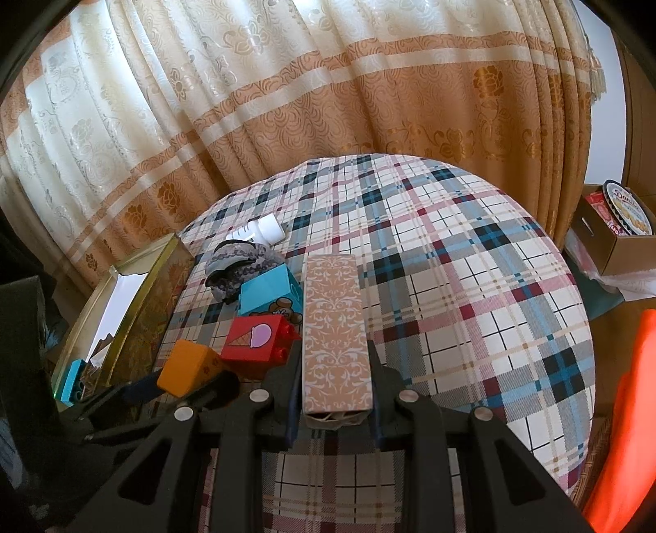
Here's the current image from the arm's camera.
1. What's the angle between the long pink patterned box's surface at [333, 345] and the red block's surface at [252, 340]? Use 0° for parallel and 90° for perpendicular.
18°
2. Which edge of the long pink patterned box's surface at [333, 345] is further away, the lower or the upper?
upper
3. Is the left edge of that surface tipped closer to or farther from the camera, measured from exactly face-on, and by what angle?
farther by 1°
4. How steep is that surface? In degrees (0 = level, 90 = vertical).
22°
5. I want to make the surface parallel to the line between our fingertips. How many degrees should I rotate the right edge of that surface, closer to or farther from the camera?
turn it farther from the camera by 2°
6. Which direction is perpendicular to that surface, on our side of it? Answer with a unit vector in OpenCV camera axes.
(-0.04, -0.70, -0.71)
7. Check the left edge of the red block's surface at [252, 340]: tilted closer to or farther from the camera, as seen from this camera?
farther
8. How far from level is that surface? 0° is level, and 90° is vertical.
6°
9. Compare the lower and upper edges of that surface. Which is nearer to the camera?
lower
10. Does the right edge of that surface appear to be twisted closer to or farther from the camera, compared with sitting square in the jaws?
closer
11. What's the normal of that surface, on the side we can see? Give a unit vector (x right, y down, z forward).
(-0.34, -0.65, -0.68)
